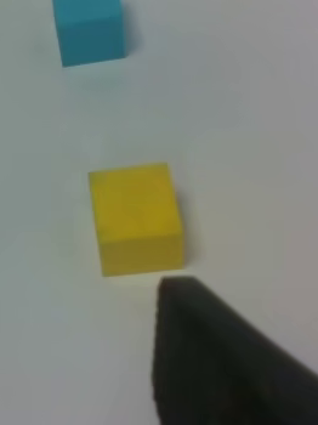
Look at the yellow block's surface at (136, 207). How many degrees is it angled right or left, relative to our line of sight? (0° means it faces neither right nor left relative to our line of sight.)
2° left
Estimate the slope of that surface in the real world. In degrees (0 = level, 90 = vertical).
1°
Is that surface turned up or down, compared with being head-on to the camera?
up
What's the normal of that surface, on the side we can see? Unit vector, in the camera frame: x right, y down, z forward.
(0.00, -0.50, -0.87)
